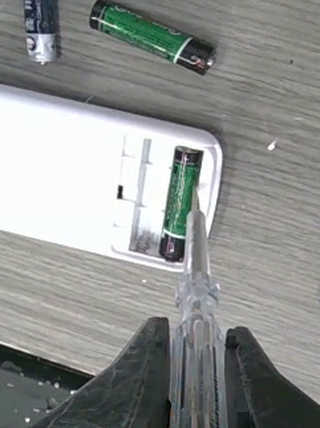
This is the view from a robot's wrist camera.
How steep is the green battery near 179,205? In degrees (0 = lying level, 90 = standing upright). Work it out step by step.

Ends: upper 190,148; lower 168,261
Axis, lower to upper (right, down, forward): x=0.17, y=-0.91, z=-0.39
Up: x=-0.26, y=0.34, z=-0.90
Result: 0 degrees.

